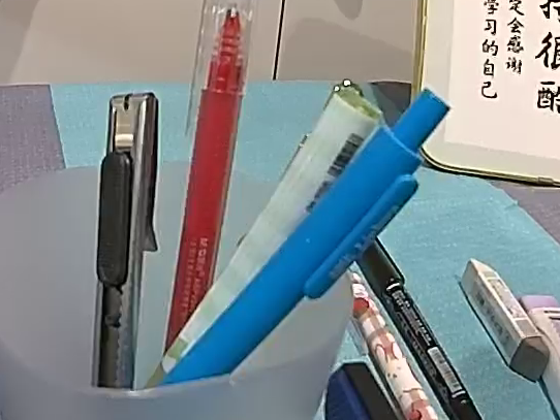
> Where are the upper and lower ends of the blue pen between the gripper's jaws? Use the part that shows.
442,100 and 176,396
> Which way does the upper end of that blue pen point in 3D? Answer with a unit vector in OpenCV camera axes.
[0.63, -0.73, -0.26]
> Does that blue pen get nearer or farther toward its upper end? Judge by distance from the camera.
Nearer.
